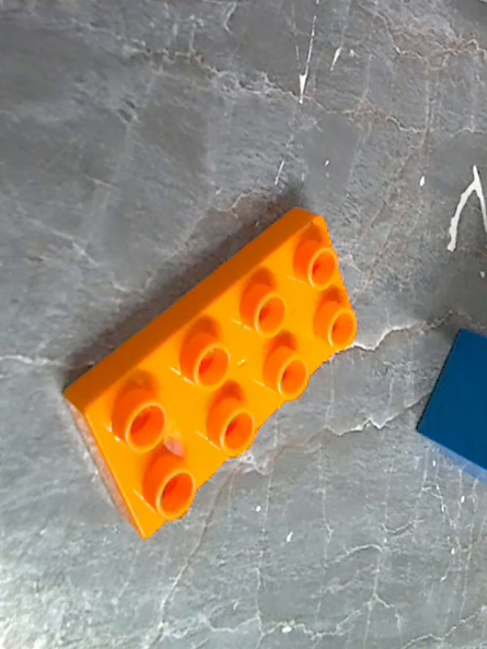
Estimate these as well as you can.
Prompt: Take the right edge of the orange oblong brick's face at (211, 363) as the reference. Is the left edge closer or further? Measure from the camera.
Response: closer

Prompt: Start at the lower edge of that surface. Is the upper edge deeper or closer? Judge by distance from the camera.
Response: closer

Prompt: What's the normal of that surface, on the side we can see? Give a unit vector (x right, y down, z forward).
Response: [0.57, 0.24, -0.79]

